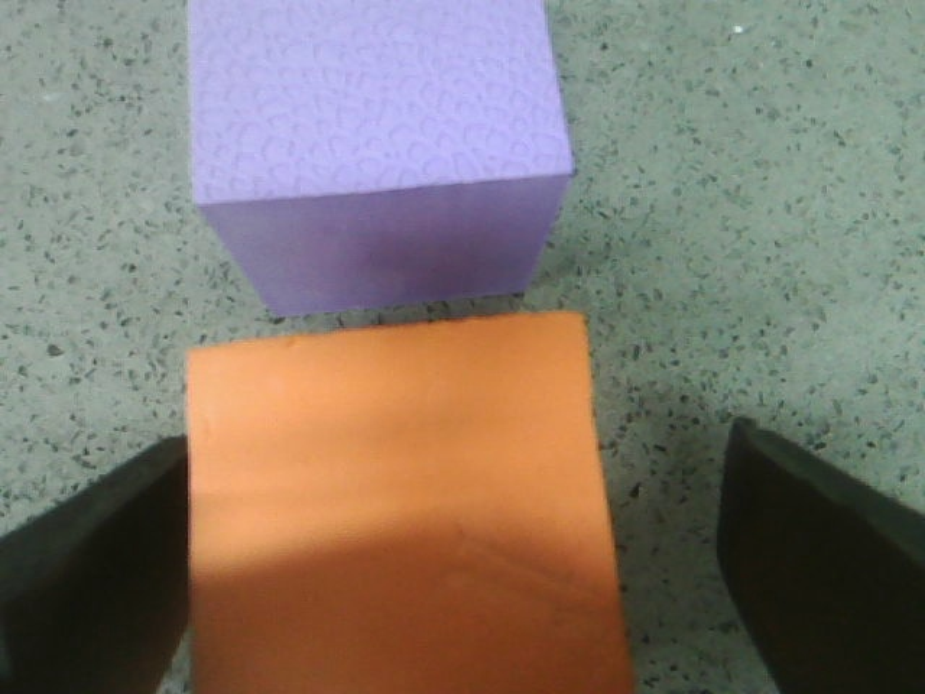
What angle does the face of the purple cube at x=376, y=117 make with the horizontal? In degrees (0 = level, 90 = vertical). 1 degree
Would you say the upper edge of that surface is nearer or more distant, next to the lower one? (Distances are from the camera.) more distant
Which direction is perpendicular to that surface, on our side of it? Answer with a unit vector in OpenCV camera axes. (0.03, -0.24, -0.97)
